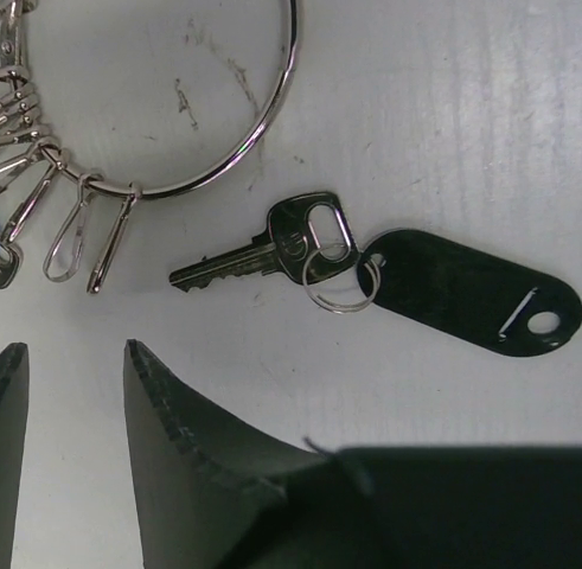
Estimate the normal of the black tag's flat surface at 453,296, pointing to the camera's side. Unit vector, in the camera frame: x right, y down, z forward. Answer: x=-0.07, y=0.33, z=-0.94
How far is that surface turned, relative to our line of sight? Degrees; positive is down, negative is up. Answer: 21
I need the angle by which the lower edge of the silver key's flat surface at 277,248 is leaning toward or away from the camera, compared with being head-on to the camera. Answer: Away from the camera by 12°
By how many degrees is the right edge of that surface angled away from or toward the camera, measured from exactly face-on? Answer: Toward the camera by 6°
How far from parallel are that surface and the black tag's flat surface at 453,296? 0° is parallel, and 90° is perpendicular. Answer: 4°
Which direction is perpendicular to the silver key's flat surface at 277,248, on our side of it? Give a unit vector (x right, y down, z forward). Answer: x=-0.08, y=0.27, z=-0.96
